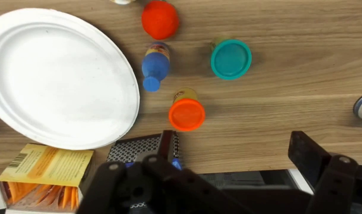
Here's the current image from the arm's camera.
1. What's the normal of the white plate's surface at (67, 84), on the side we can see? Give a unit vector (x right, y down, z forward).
(0.04, 0.51, -0.86)
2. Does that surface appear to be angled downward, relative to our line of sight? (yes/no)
Yes
